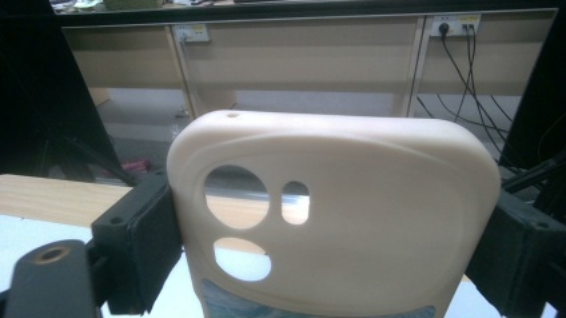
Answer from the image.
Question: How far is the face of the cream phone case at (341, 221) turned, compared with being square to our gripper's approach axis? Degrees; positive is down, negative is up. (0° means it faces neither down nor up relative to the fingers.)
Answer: 3

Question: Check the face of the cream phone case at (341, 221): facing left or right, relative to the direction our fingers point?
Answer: Left.

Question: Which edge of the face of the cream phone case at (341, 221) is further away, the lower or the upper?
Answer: Lower.

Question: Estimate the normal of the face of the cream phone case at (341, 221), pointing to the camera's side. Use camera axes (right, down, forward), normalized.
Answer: [-0.15, 0.35, -0.92]

